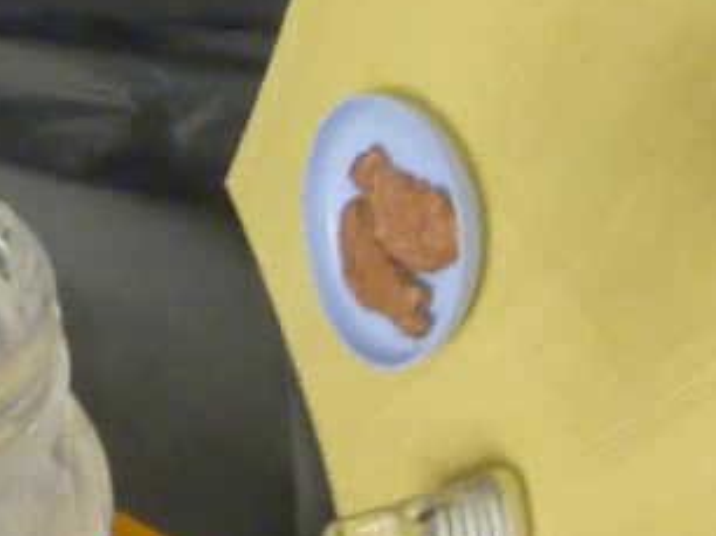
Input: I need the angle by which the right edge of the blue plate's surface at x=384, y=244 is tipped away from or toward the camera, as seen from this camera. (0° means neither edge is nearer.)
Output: Toward the camera by 55°.
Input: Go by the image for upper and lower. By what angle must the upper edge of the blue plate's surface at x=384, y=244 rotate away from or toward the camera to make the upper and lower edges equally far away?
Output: Turn it away from the camera by 6°.
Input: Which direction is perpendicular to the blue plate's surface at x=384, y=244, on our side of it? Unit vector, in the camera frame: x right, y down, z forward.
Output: (-0.84, 0.07, -0.54)
